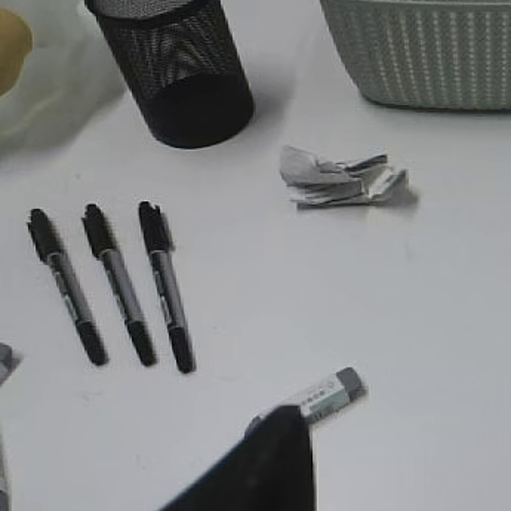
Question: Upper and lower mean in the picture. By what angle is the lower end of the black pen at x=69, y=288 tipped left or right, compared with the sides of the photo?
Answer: right by 24 degrees

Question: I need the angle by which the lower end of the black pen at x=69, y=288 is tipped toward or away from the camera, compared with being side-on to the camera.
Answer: toward by 47 degrees

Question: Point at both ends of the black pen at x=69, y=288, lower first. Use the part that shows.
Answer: x=103, y=364 and x=33, y=209

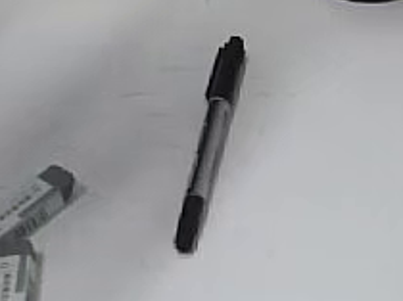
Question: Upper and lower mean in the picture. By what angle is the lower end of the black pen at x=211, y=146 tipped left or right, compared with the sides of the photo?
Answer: left by 14 degrees

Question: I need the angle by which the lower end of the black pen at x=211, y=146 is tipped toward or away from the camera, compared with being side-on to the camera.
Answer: toward by 41 degrees

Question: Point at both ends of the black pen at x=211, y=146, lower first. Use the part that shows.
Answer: x=184, y=253 and x=238, y=37

